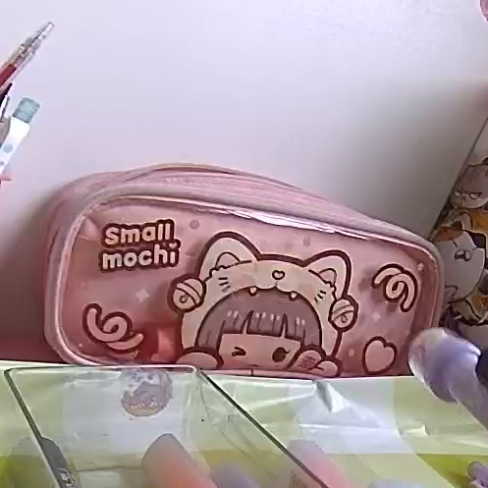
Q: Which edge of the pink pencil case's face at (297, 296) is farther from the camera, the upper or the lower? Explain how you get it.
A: Normal (right, down, forward): (0.41, 0.16, -0.90)
Result: Lower
